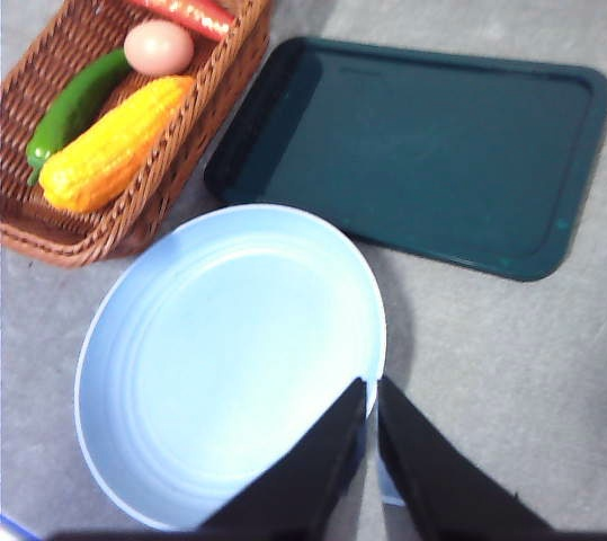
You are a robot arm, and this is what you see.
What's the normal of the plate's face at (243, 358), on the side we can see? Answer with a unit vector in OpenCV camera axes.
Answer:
[-0.35, -0.42, -0.83]
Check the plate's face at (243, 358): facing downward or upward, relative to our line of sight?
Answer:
up
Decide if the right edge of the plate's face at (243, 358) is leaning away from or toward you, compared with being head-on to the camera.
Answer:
toward
